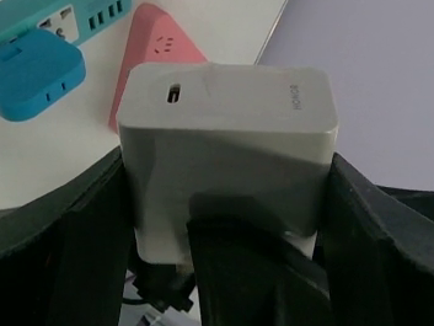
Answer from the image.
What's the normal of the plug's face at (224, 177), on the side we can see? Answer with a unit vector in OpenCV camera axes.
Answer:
[-0.05, 0.68, -0.73]
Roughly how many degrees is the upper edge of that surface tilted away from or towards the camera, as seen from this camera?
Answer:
towards the camera by 45°
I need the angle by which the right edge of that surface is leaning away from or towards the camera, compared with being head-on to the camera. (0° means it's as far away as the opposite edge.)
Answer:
towards the camera by 3°
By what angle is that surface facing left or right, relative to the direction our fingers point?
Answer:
right by 1°
